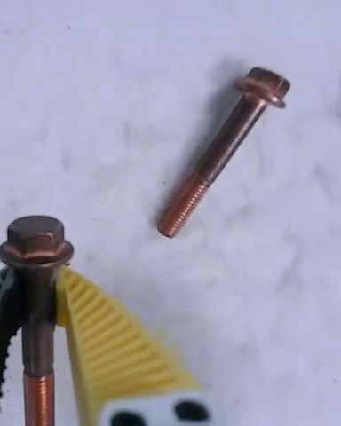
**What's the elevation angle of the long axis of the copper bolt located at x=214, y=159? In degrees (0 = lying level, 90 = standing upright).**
6 degrees

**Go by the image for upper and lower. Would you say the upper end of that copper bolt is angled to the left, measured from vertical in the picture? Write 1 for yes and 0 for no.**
0

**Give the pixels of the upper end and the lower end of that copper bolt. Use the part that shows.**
x=273, y=72 and x=162, y=234

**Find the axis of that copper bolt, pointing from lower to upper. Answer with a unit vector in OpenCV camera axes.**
[0.53, -0.81, -0.25]

